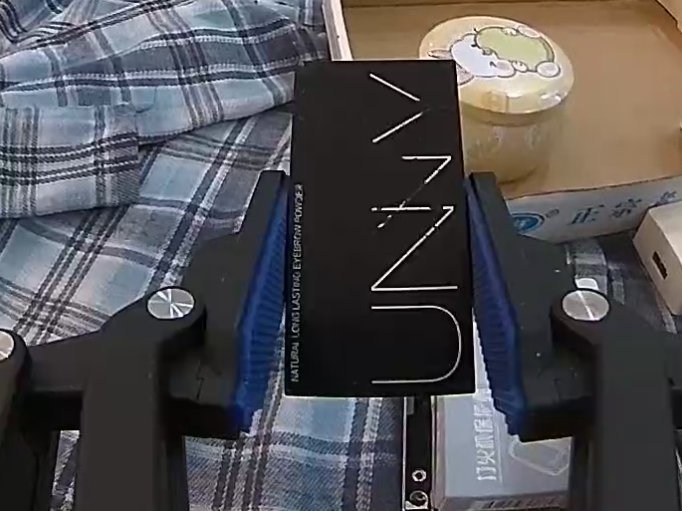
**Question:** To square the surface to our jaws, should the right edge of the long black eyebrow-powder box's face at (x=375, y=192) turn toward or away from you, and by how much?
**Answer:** Turn it 2° away from me.

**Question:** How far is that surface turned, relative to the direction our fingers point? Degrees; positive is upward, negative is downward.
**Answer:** 45

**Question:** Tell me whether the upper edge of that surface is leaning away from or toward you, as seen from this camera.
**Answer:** Away.

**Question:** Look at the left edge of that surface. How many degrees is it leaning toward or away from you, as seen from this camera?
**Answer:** 1° away.

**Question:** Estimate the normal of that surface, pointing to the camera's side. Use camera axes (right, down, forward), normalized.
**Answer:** x=-0.07, y=-0.15, z=-0.99

